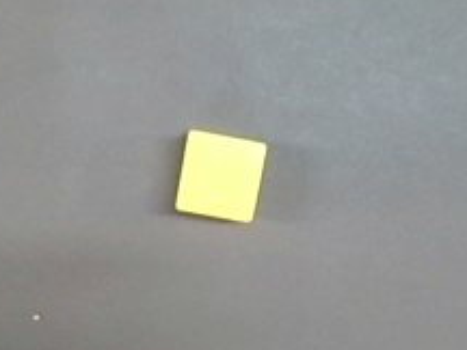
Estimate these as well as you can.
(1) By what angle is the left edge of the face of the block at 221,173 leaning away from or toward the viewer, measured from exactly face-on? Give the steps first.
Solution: Normal (right, down, forward): [0.02, 0.07, -1.00]
Result: 0 degrees.
